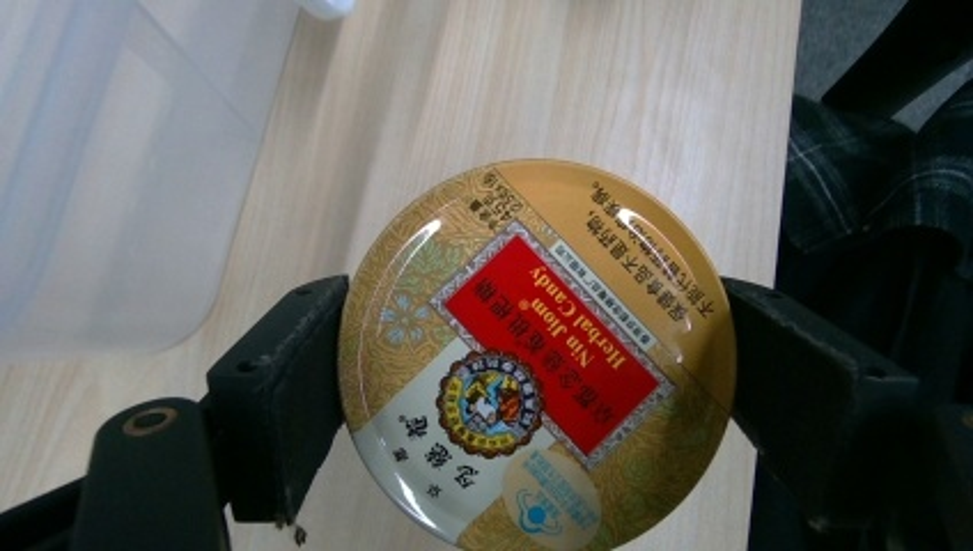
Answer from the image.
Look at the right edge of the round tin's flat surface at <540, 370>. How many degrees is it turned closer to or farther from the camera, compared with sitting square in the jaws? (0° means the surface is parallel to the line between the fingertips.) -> 2° farther
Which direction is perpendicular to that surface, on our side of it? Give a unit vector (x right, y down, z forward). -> [0.03, -0.05, -1.00]
